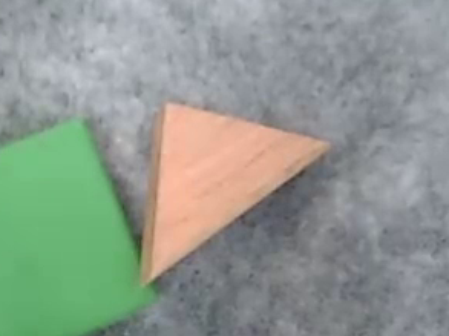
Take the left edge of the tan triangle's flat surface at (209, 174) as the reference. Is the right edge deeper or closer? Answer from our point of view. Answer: deeper
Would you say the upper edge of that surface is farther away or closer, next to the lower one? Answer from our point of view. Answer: farther away
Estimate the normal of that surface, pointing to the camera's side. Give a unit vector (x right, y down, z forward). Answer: (0.37, -0.16, -0.92)
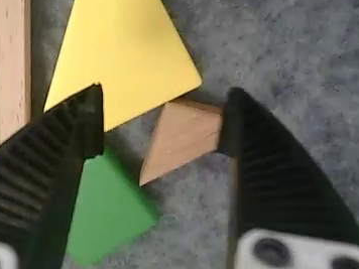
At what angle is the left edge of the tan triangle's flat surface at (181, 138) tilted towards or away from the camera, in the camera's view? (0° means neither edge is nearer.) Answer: 4° towards
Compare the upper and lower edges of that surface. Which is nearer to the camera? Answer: upper
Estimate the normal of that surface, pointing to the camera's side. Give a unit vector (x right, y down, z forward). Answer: (0.06, 0.45, -0.89)
